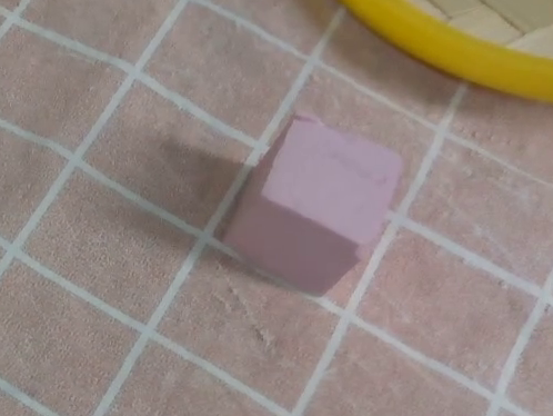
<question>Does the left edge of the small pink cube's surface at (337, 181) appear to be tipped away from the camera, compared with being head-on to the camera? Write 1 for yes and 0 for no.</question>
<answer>0</answer>
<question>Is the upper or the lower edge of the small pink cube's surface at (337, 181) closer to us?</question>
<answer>lower</answer>
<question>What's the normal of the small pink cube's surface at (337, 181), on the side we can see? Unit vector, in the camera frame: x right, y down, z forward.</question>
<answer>(0.34, -0.47, -0.81)</answer>
